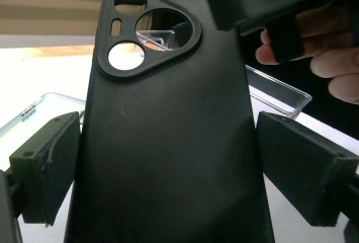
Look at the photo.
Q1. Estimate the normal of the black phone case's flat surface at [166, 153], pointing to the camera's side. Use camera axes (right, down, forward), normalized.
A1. (0.16, -0.37, -0.91)

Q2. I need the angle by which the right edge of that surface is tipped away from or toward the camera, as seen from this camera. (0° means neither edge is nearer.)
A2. away by 6 deg

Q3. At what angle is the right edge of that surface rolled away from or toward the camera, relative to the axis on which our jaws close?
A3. away by 1 deg

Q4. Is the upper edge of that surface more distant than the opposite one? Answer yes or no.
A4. yes

